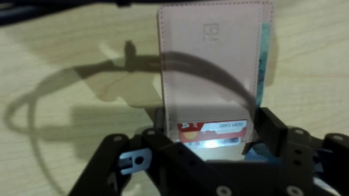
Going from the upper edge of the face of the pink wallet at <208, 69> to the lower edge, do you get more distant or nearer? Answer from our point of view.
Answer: More distant
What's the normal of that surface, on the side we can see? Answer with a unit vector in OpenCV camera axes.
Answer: (0.06, 0.33, -0.94)
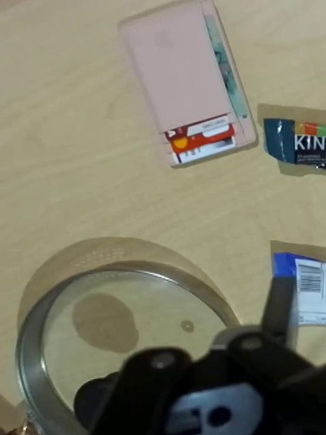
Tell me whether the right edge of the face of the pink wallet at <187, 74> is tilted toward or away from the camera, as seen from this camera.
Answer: Toward
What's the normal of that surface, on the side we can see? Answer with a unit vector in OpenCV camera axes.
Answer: (-0.39, 0.19, -0.90)
